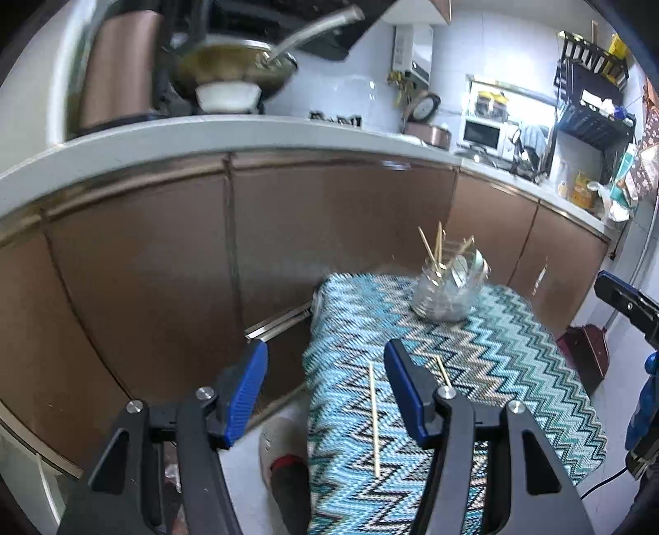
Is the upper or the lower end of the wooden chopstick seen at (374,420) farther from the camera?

the upper end

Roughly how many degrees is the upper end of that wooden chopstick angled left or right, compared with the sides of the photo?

3° left

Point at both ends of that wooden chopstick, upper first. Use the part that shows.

(370,362) and (377,478)

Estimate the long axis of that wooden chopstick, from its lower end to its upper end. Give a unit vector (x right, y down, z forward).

x=0.04, y=-0.50, z=0.87

